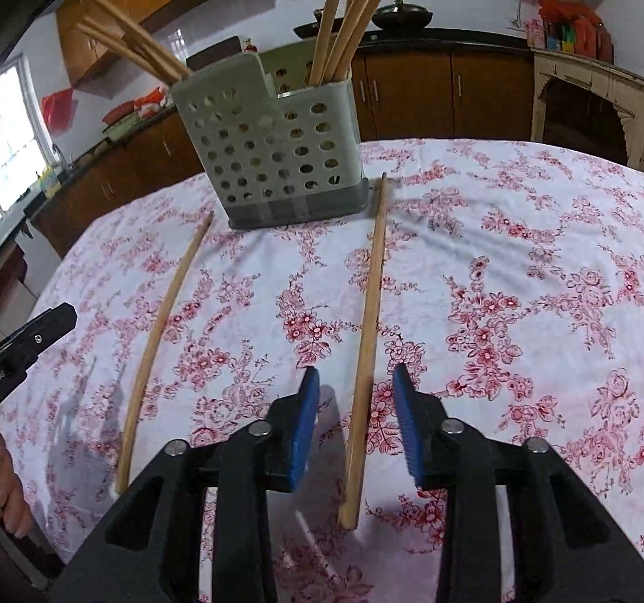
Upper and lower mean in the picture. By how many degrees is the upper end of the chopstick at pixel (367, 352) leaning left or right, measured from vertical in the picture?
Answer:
Right by 6 degrees
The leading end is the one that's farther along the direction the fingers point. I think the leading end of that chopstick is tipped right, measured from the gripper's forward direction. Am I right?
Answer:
Yes
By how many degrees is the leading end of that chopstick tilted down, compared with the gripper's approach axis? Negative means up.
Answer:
-37
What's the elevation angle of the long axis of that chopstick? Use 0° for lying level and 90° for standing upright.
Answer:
0 degrees
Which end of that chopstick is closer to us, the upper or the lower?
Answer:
The lower end
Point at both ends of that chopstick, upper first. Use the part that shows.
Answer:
(384, 172) and (346, 529)
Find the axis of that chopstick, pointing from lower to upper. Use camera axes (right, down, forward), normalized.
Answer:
x=0.19, y=-0.78, z=0.60
